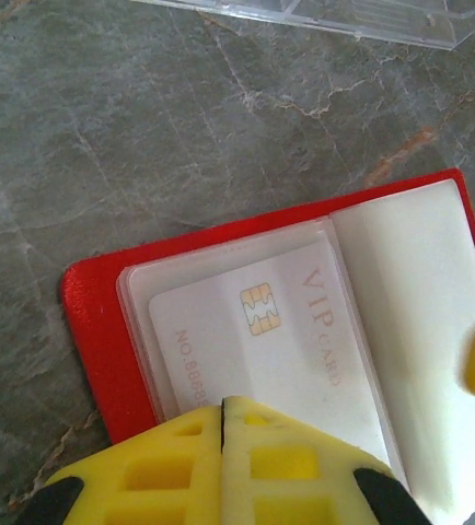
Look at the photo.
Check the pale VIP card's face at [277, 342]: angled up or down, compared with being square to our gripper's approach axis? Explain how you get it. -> Normal (right, down, forward): [0.46, -0.13, -0.88]
Fingers: [-0.01, -0.43, 0.90]
Result: up
